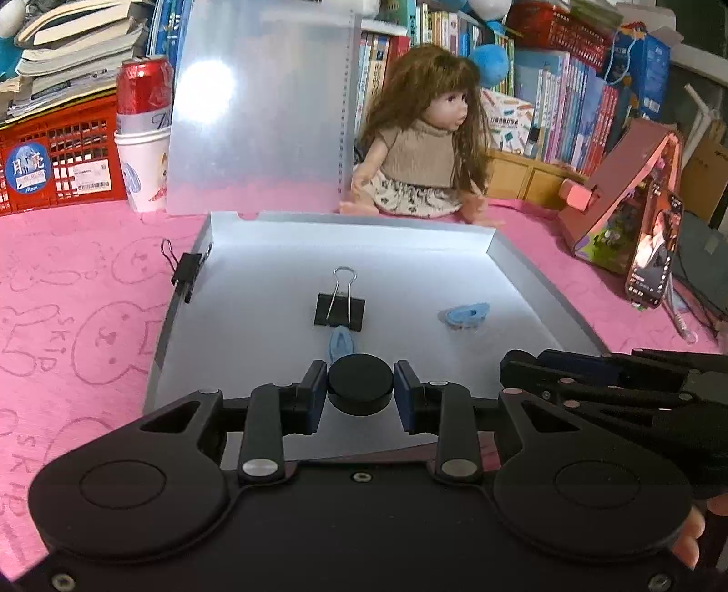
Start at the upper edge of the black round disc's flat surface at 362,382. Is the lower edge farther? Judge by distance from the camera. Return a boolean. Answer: false
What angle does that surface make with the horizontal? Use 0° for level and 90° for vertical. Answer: 7°
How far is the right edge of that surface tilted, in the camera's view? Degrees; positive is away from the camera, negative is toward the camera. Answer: 4
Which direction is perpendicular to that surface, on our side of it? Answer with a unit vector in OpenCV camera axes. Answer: [0.06, -0.82, -0.57]
